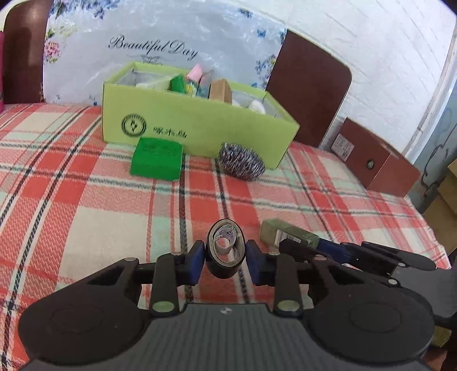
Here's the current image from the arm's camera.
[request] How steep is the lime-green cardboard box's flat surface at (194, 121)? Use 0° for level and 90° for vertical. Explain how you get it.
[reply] Normal (right, down, forward): (0.14, 0.69, -0.71)
Up: (0.32, -0.72, -0.61)
Result: 89°
